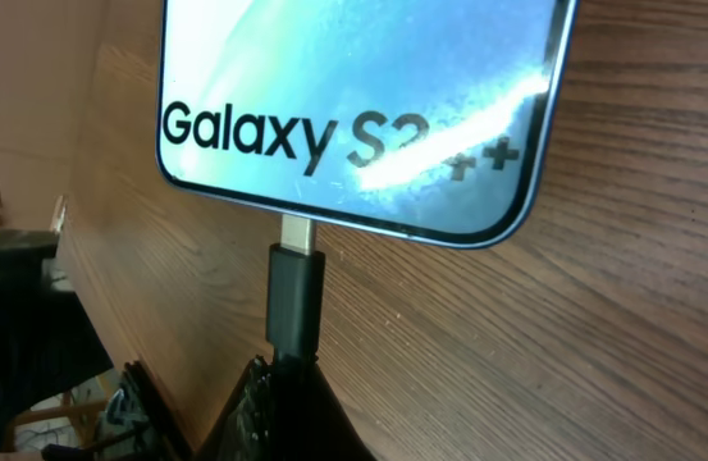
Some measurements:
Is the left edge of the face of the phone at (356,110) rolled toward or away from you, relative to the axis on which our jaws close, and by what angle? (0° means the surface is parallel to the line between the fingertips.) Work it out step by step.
Normal (right, down, forward): (-0.39, 0.13, -0.91)
Line between the fingertips: (0.99, 0.01, 0.14)
Result: away from me by 31°
